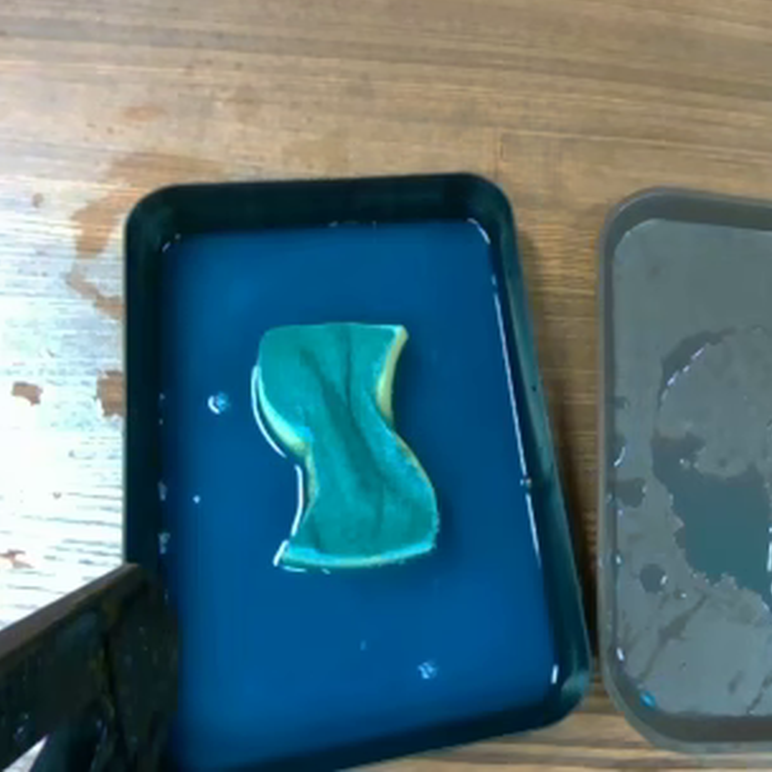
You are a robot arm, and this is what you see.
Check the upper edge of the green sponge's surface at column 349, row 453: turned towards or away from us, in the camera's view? Away.
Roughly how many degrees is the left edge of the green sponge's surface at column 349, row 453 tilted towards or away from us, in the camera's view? 0°.
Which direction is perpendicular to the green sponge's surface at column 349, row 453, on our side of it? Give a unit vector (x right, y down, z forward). [0.03, -0.30, -0.95]
